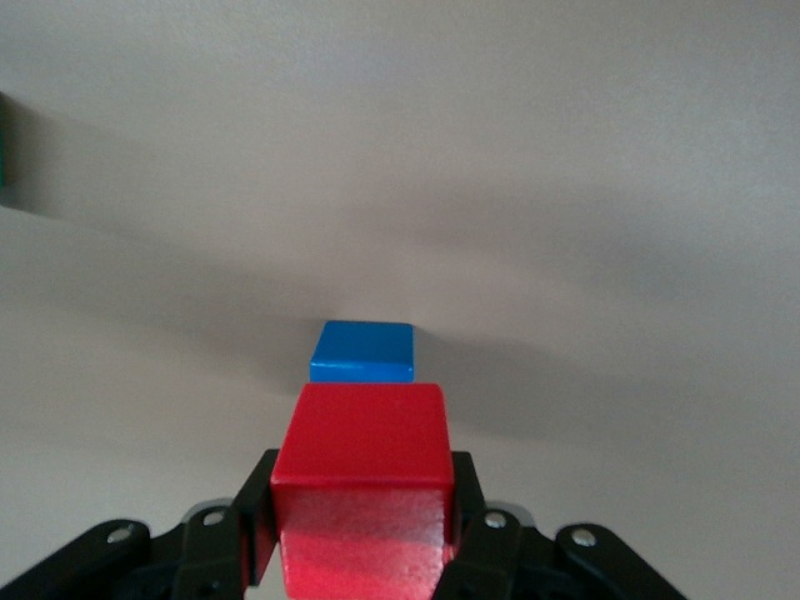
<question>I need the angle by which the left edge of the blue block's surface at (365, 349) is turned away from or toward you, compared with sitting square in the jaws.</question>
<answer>3 deg toward</answer>
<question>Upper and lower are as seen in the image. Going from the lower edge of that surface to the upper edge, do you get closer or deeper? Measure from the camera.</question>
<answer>deeper</answer>
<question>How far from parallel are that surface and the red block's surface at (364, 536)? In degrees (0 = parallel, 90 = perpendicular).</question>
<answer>84 deg</answer>
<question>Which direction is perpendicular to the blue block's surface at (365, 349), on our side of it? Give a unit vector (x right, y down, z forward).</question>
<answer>x=0.04, y=-0.91, z=-0.40</answer>
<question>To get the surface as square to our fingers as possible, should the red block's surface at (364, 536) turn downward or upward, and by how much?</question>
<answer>turn it 11 deg up</answer>
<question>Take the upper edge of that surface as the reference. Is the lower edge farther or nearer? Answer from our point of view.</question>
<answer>farther</answer>
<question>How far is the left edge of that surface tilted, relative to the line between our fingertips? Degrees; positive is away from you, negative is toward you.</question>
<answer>1</answer>
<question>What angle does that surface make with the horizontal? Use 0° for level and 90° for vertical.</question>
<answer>4 deg</answer>
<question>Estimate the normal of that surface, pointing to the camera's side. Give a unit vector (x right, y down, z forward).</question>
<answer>x=-0.01, y=0.30, z=-0.95</answer>
